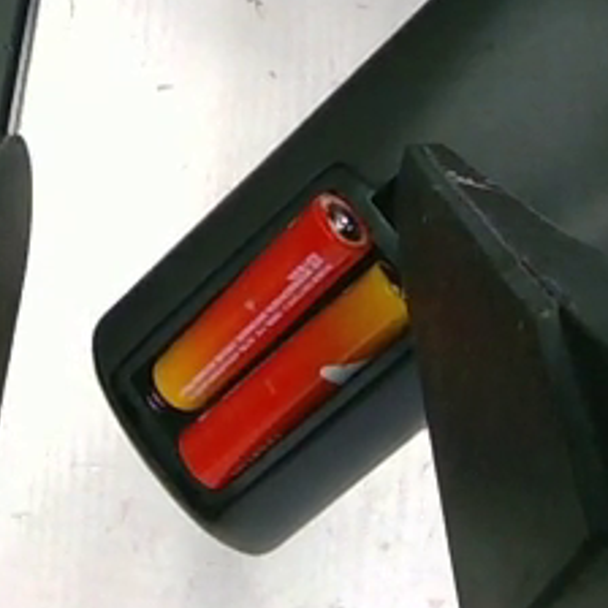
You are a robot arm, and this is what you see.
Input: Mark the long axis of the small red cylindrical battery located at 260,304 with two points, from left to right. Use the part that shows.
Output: 161,400 and 355,212
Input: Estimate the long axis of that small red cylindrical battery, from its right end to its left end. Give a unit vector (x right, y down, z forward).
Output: (-0.67, 0.62, 0.40)
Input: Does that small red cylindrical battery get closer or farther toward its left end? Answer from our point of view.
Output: farther
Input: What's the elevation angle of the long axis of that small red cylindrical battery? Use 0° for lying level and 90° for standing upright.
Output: 29°
